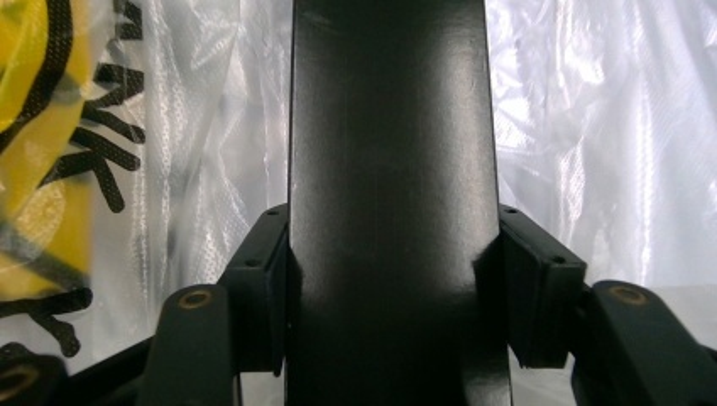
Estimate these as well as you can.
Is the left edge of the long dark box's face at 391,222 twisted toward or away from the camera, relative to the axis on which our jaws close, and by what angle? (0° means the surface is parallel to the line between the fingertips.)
1° away
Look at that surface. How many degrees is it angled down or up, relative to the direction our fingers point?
27° up
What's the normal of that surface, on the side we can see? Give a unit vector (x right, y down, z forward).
[-0.01, -0.16, -0.99]
